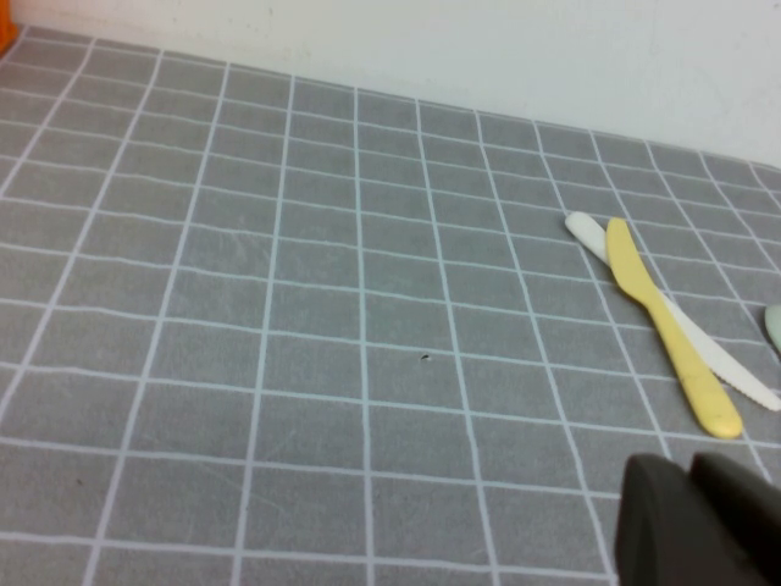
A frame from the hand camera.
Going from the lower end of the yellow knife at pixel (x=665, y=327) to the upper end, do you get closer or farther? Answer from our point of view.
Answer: Farther
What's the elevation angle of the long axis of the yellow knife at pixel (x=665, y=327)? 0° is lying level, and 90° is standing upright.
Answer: 1°
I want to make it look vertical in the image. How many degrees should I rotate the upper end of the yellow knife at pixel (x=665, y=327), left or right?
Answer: Turn it 31° right
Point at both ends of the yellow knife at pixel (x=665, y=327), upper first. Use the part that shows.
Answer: (x=603, y=223) and (x=732, y=438)
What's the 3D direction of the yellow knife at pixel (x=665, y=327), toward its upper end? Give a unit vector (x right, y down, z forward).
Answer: (-0.12, -0.64, 0.76)
